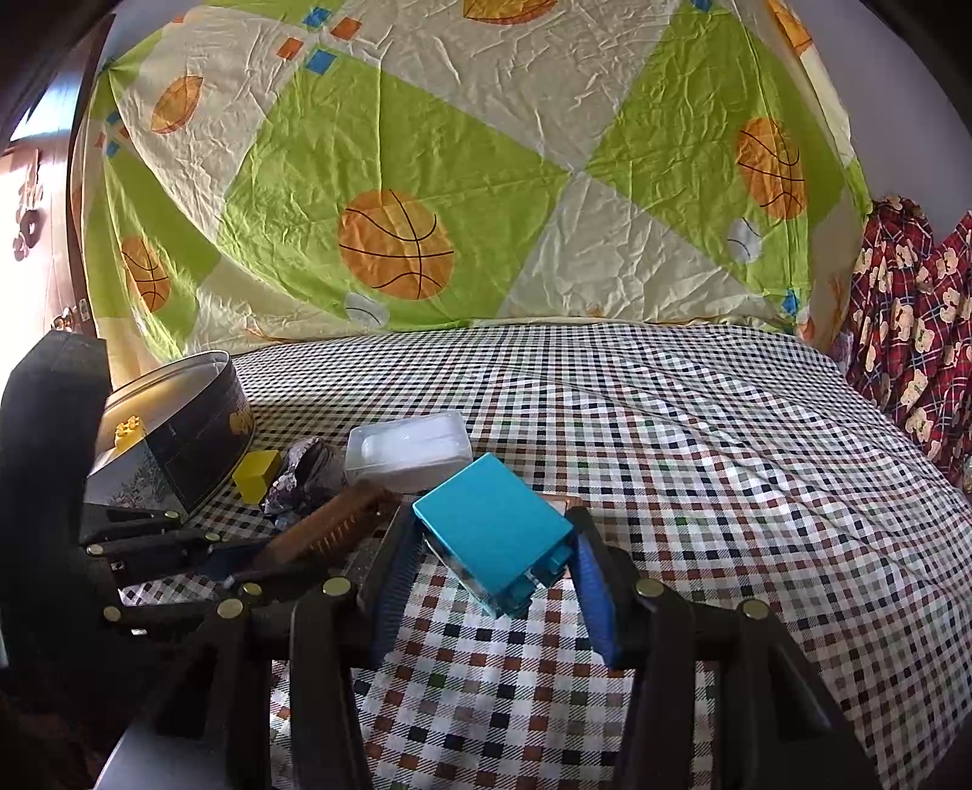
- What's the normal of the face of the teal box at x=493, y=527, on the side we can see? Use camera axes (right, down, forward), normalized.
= (-0.04, -0.72, -0.70)
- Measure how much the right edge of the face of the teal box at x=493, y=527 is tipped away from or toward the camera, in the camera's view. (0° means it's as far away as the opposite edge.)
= toward by 2 degrees
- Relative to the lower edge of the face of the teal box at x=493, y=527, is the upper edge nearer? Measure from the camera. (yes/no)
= no
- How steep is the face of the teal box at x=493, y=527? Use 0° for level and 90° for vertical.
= 18 degrees
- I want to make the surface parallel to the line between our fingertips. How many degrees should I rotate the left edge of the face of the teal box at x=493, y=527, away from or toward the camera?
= turn it toward the camera by 2 degrees
